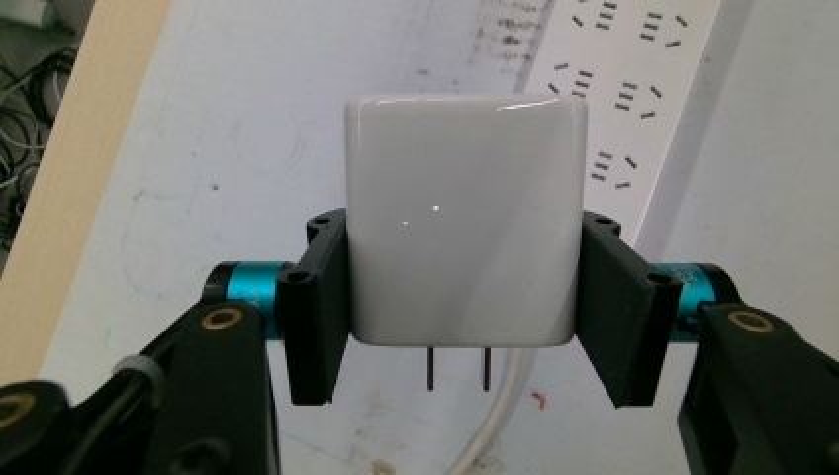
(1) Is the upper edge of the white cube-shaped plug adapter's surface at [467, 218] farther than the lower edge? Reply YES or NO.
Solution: NO
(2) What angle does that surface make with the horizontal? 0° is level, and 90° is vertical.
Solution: 20°
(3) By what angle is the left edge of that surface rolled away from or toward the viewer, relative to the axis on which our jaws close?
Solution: Toward the viewer by 3°
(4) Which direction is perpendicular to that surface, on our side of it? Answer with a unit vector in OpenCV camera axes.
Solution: [0.06, 0.19, -0.98]
